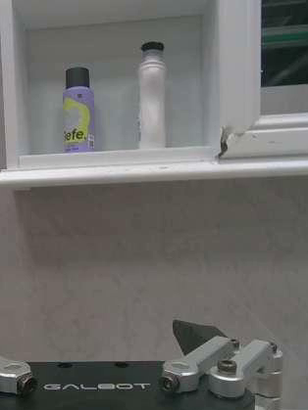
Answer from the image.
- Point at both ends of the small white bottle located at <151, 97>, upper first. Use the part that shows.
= <151, 42> and <151, 147>
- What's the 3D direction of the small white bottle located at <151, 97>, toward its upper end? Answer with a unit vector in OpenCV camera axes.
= [-0.01, -1.00, 0.03]
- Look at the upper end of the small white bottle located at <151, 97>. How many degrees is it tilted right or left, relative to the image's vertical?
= 0°
